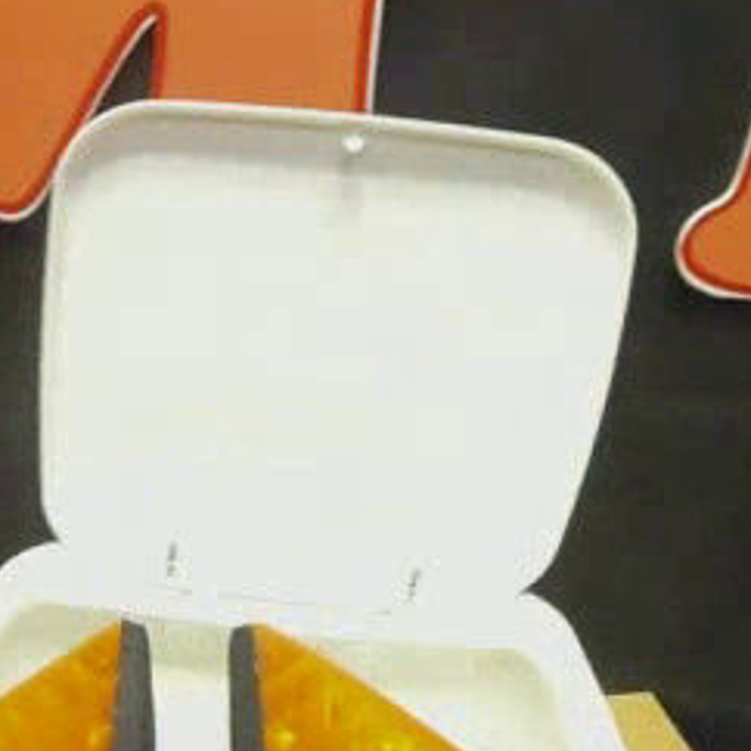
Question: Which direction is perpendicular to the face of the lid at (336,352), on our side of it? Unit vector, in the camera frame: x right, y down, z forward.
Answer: x=-0.01, y=0.35, z=-0.94

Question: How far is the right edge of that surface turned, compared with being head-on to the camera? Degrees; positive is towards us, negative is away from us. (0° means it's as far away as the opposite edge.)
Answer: 3

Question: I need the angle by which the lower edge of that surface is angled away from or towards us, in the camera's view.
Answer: 19° away from us

